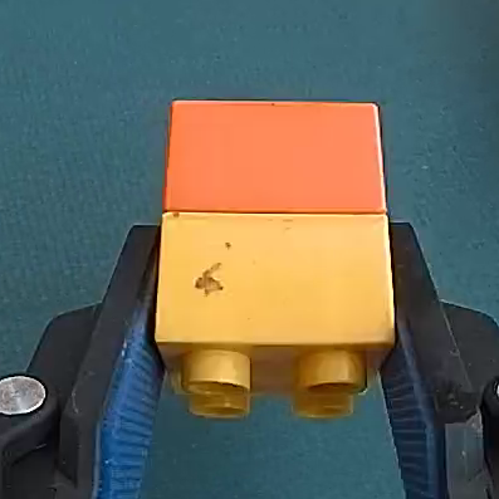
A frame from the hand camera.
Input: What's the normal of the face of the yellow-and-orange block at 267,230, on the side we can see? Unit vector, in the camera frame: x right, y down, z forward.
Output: x=0.01, y=-0.41, z=-0.91
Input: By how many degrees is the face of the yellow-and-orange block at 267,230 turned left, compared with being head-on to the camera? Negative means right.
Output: -2
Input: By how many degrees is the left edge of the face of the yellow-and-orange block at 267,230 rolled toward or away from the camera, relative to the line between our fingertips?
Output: Toward by 2°.
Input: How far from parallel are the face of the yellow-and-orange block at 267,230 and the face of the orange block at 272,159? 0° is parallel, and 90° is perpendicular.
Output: 1°.
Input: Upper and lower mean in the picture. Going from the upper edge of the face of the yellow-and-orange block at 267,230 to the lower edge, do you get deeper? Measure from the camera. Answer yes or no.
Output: No.
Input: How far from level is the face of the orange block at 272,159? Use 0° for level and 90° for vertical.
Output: 6°.
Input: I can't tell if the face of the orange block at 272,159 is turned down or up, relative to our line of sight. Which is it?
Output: Up.
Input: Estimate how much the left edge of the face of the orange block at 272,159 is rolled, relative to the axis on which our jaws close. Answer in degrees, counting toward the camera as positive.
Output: 1
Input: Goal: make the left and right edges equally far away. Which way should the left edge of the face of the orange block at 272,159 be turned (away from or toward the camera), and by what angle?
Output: Turn it away from the camera by 2°.
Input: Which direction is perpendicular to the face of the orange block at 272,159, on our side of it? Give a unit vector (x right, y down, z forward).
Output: x=0.00, y=-0.41, z=-0.91
